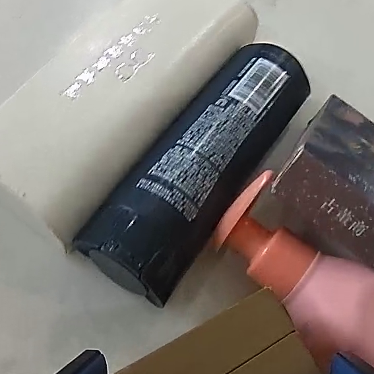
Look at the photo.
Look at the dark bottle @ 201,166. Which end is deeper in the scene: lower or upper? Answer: Upper.
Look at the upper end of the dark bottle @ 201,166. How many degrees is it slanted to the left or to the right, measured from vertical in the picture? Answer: 38 deg right.
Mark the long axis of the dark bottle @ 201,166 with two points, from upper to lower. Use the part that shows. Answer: 291,54 and 114,281
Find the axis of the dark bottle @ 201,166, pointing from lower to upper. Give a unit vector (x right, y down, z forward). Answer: [0.55, -0.72, 0.43]
